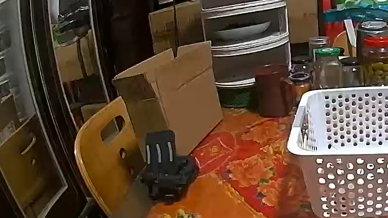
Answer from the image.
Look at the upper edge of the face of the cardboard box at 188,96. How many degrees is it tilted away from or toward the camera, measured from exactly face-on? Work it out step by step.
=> Normal (right, down, forward): x=0.81, y=0.00, z=-0.59
Result: 2 deg away
